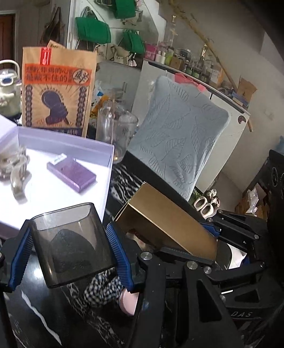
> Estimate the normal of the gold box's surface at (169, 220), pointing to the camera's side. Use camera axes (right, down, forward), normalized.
[0.50, -0.72, -0.48]
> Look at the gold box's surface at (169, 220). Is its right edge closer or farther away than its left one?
Farther away
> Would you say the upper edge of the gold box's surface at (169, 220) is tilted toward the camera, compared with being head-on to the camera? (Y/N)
N
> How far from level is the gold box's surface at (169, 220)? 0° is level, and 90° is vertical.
10°
